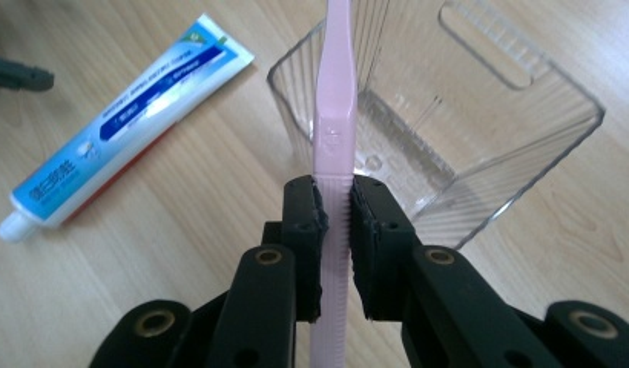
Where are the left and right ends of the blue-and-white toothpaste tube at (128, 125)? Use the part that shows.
(1, 237) and (233, 32)
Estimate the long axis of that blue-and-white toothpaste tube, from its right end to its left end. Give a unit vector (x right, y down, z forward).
x=-0.64, y=0.72, z=-0.26
